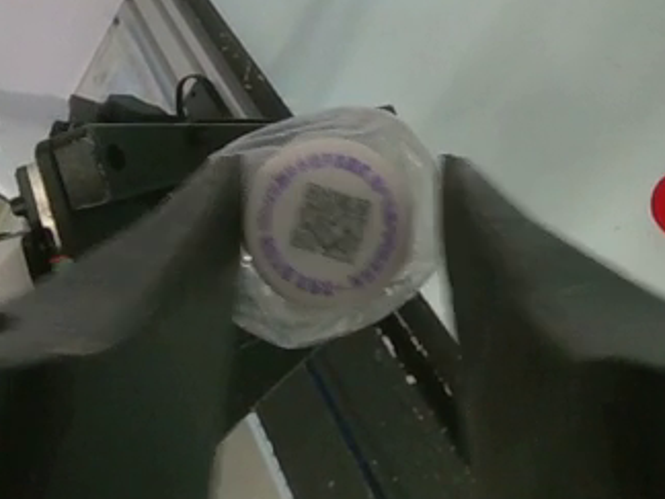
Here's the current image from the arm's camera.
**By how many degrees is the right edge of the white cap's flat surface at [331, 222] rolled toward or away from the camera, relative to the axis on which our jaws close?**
Toward by 8°

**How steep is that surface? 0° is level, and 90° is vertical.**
42°

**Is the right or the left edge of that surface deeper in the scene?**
Left

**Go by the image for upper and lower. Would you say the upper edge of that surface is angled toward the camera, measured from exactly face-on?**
Yes

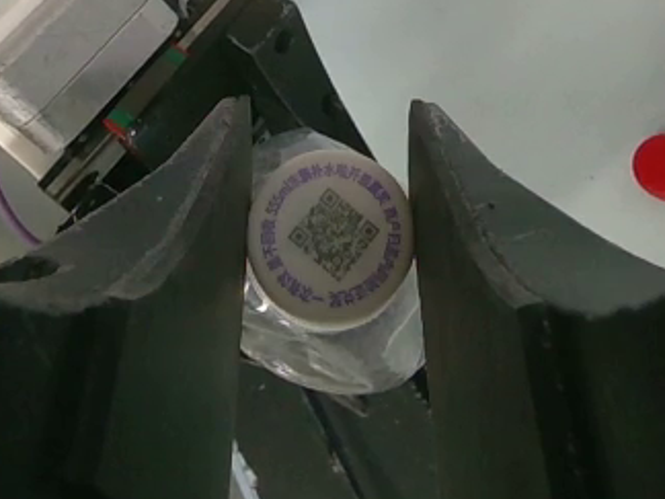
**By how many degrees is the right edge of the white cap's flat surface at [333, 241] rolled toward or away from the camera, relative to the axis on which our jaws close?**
Away by 6°

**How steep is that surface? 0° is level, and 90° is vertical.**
39°

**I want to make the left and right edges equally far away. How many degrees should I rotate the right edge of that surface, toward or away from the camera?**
Turn it toward the camera by 5°

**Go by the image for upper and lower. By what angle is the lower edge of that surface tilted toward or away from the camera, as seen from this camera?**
Toward by 4°

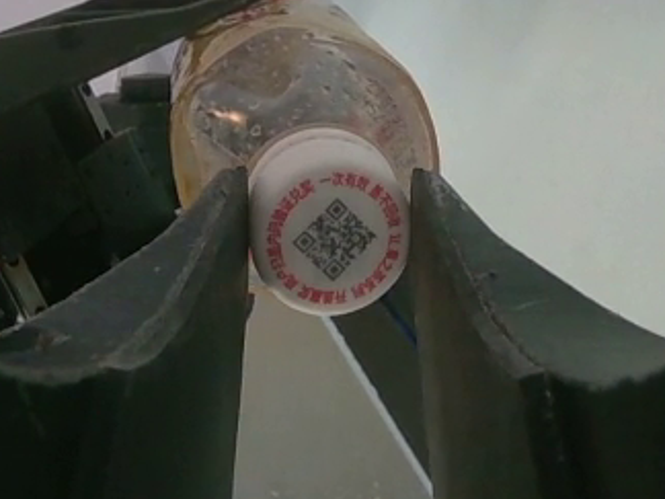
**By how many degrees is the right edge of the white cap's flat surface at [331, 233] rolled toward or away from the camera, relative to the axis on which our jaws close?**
Away by 6°

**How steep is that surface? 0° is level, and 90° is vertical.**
61°

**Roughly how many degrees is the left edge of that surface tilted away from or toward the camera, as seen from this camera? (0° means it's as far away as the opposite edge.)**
Toward by 6°

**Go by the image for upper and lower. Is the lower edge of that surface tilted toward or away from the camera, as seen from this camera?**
Away

